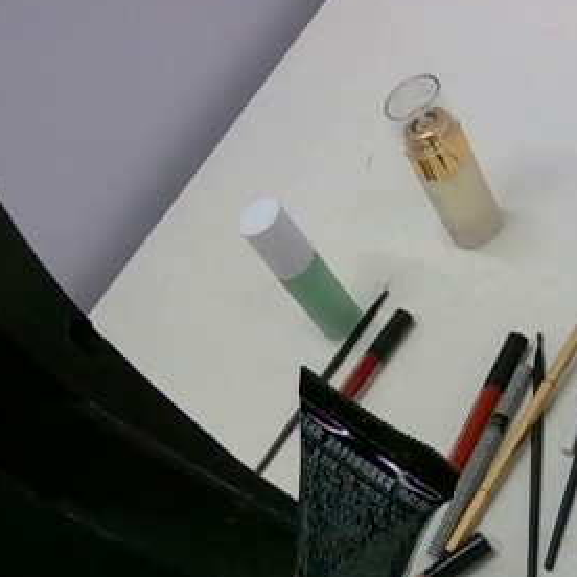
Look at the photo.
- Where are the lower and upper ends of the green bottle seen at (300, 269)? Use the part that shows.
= (348, 332) and (250, 204)
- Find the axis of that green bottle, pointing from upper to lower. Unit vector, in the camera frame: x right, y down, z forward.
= (0.49, 0.60, 0.63)
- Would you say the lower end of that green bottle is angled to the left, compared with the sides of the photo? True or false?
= False
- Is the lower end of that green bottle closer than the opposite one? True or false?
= False
